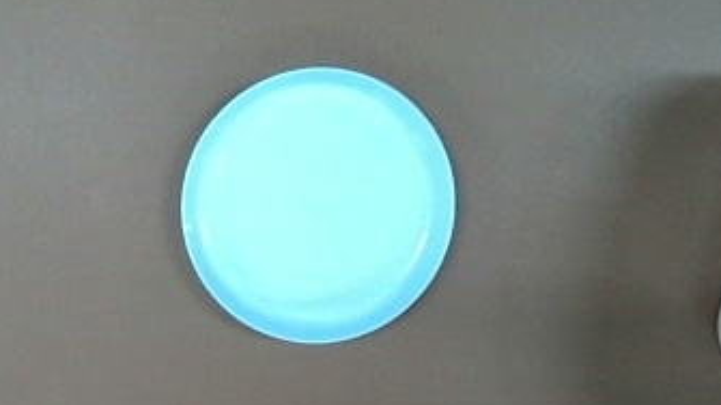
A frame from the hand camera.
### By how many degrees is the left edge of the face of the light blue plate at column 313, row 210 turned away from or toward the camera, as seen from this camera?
3° toward

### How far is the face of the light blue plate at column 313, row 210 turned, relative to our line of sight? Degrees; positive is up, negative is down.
-2

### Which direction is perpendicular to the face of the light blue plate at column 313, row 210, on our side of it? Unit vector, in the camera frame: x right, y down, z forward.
(0.11, 0.03, -0.99)

